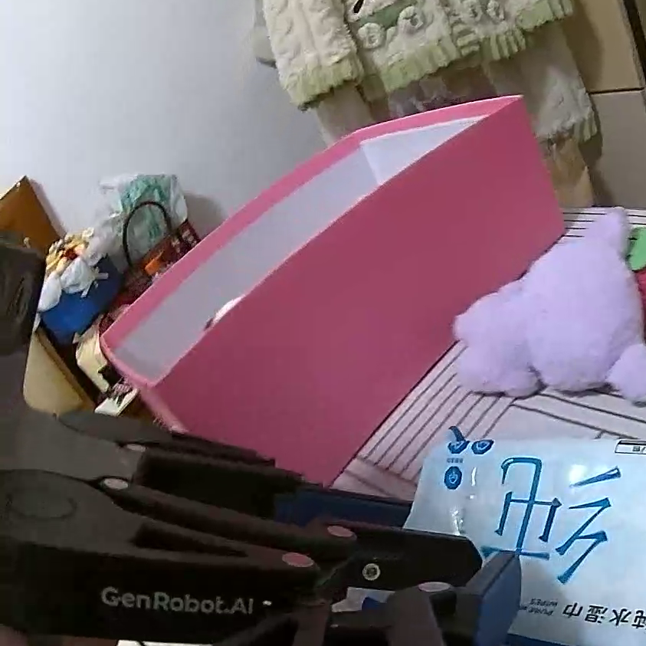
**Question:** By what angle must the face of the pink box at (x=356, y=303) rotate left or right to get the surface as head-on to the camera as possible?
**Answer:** turn it 33° left

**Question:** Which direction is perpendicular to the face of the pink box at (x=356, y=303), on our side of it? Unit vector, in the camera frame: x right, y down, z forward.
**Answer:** x=0.50, y=0.10, z=-0.86

